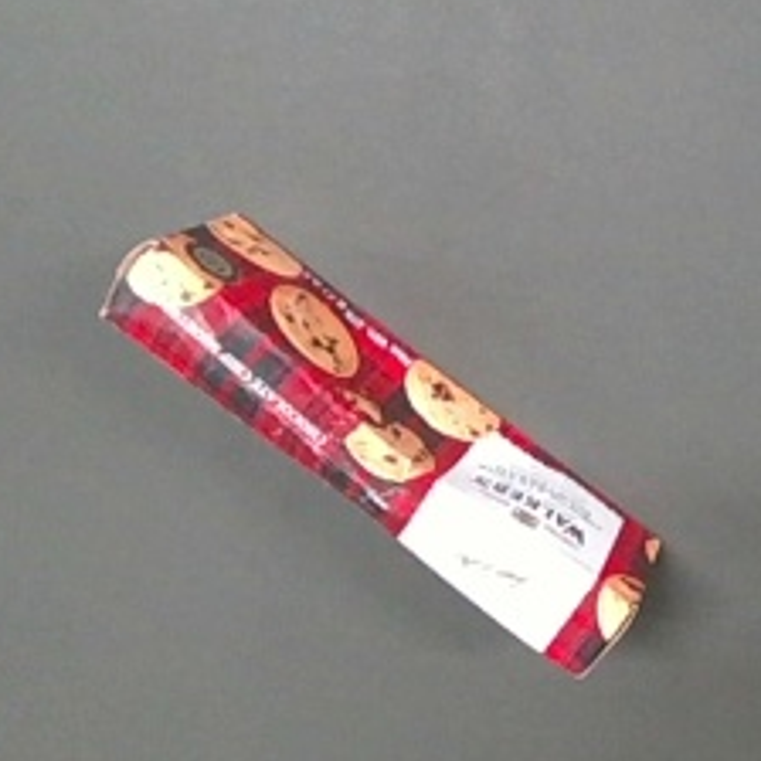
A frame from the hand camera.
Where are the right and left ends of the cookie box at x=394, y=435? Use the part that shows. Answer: x=632, y=620 and x=142, y=239
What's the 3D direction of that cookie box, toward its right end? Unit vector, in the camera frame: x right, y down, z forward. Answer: (0.78, 0.62, -0.02)
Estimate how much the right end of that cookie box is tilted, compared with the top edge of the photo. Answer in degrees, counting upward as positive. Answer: -38
